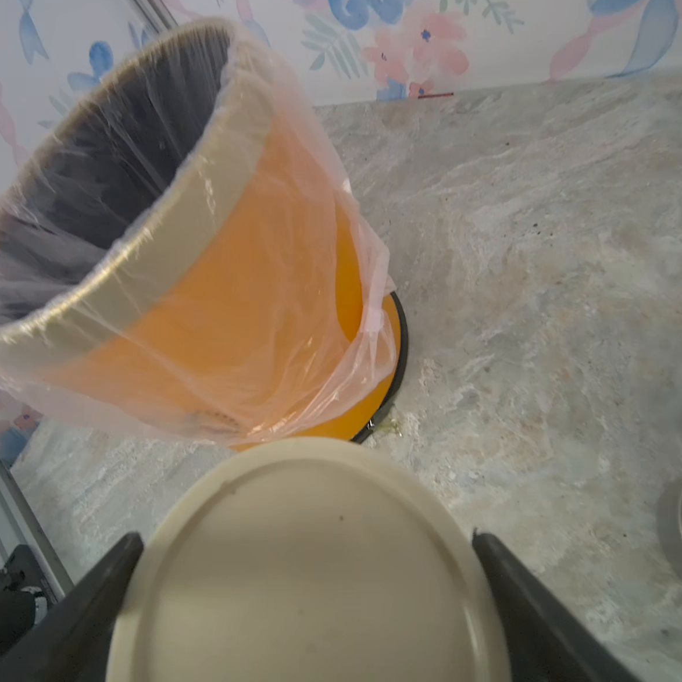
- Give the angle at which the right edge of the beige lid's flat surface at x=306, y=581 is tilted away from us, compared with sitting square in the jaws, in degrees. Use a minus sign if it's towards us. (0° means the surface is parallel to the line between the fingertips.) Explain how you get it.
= Normal (right, down, forward): x=-0.01, y=-0.39, z=-0.92
Line between the fingertips: x=1.00, y=0.01, z=0.05
Result: -3
